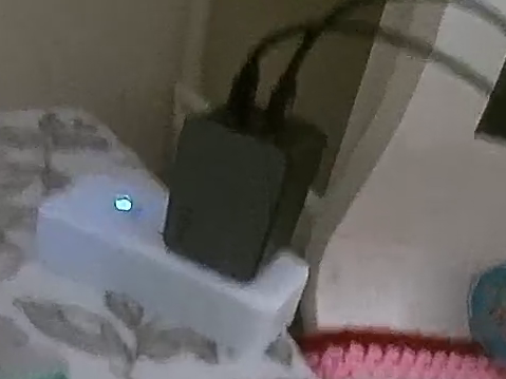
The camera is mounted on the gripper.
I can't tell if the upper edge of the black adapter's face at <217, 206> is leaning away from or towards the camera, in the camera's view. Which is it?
Towards.
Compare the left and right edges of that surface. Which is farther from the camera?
Left.
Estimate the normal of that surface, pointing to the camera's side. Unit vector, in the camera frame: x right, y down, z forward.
x=-0.39, y=0.38, z=-0.84
